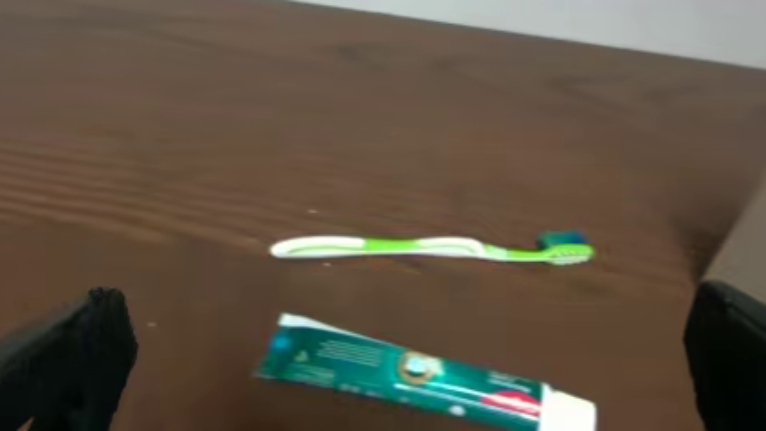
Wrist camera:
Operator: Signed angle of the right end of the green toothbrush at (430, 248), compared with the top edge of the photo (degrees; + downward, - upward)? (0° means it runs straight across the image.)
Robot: 1
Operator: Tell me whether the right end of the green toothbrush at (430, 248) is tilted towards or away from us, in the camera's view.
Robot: Away
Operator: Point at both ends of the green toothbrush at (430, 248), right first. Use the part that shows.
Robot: (593, 251) and (271, 244)
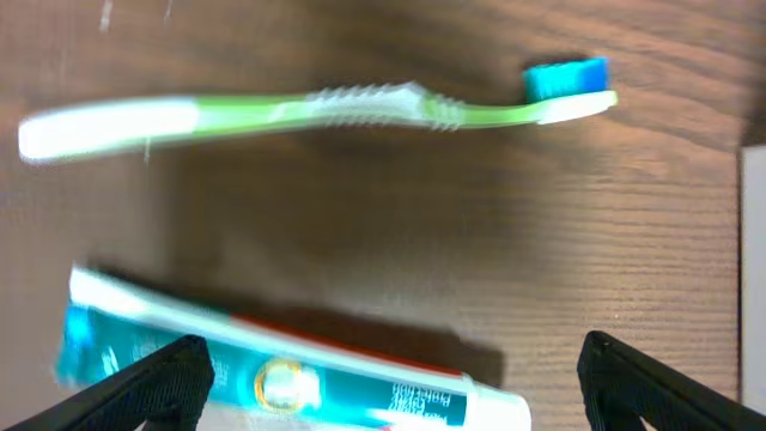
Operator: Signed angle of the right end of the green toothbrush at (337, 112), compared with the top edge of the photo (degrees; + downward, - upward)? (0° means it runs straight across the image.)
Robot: -2
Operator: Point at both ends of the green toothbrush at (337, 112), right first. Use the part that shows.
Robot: (616, 102) and (10, 126)
